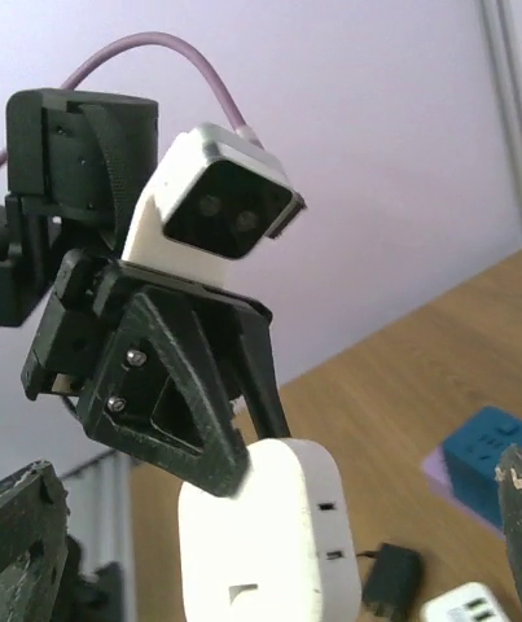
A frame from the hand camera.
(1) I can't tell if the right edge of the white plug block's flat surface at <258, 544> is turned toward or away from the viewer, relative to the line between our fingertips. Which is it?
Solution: toward
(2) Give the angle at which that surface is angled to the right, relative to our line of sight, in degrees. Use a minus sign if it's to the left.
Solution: -50
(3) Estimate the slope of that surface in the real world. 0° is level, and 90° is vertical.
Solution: 43 degrees
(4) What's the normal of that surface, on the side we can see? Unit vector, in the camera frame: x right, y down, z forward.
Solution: [-0.76, -0.20, -0.61]
